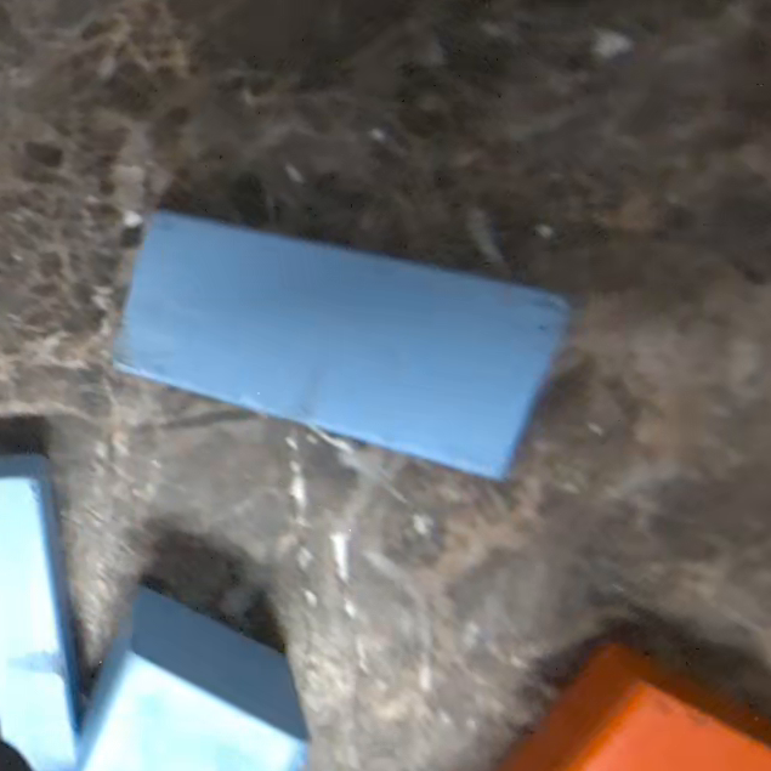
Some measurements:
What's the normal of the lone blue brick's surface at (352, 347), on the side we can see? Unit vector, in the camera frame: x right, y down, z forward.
[0.18, 0.21, -0.96]
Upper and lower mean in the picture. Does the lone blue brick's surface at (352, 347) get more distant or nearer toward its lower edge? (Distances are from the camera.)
more distant
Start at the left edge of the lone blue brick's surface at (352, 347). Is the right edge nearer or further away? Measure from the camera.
further away
